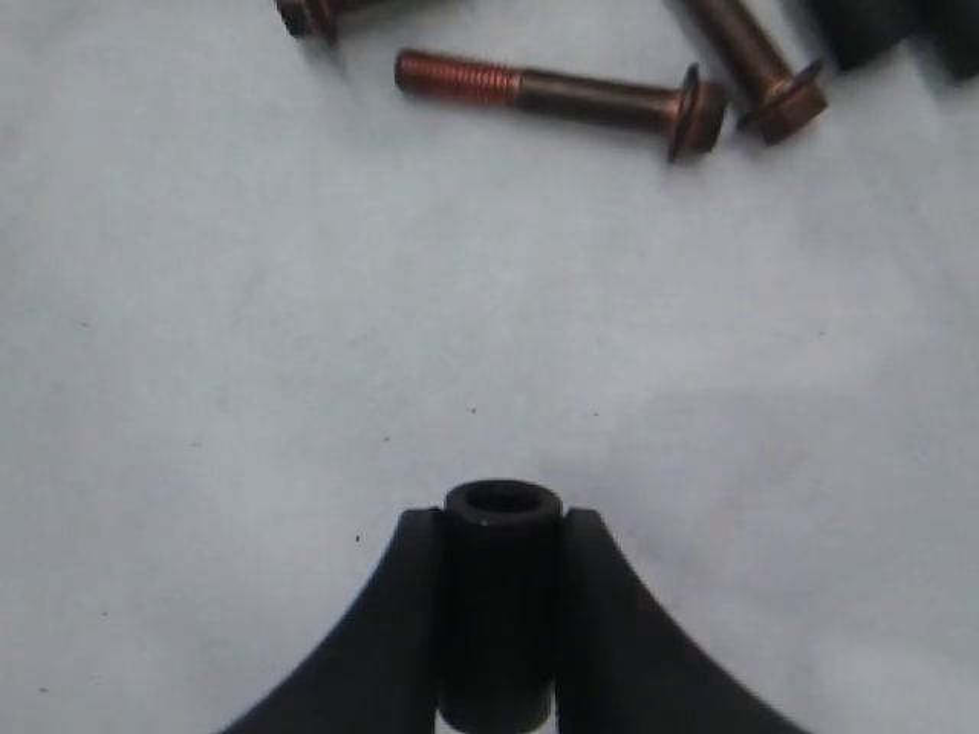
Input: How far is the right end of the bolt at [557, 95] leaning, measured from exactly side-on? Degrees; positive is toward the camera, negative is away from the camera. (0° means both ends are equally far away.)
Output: 5
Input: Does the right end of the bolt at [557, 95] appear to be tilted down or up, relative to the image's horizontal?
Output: down
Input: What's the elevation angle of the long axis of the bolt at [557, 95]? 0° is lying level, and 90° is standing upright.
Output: 4°
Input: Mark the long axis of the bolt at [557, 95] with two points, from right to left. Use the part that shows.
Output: [722, 121] and [395, 68]
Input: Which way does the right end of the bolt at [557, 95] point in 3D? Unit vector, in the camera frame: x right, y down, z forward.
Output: (0.98, 0.20, -0.10)
